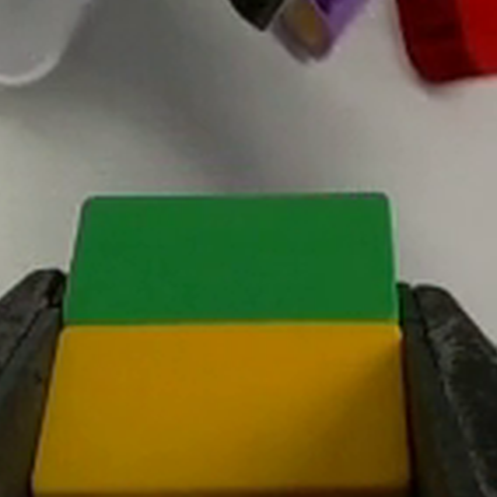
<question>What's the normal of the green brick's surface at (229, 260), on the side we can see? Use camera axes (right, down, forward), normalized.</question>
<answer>[-0.05, -0.72, -0.69]</answer>
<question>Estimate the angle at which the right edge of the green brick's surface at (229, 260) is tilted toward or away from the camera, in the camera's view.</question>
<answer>toward the camera by 5 deg</answer>
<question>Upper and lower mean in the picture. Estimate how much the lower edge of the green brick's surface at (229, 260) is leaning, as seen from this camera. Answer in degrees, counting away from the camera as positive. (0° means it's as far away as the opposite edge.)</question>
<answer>-45</answer>
